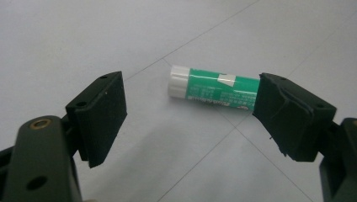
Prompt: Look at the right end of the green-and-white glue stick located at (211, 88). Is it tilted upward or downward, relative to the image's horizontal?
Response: Down

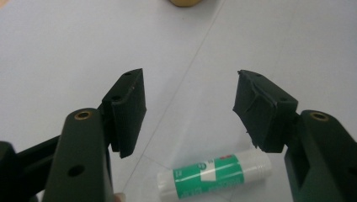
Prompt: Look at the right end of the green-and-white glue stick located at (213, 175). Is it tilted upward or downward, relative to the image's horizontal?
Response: Up

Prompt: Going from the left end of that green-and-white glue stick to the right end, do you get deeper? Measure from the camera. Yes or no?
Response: Yes

